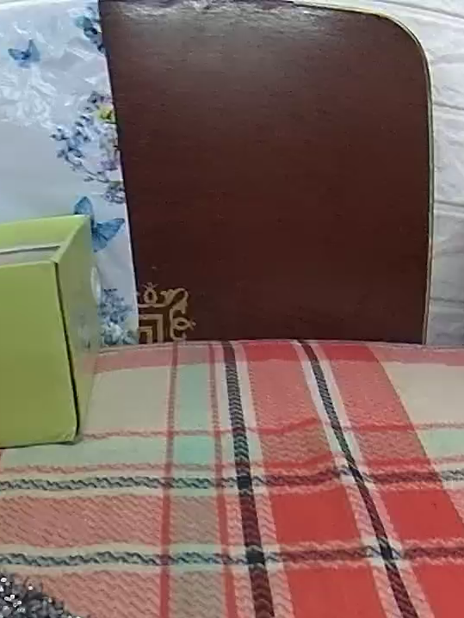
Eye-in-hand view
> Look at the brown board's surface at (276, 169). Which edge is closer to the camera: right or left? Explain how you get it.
Normal (right, down, forward): (0.11, 0.22, -0.97)
Result: The left edge.
